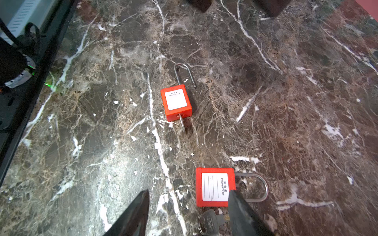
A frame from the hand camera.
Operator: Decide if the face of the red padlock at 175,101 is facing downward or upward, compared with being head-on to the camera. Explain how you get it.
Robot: Normal (right, down, forward): (-0.01, -0.46, -0.89)
Result: Up.
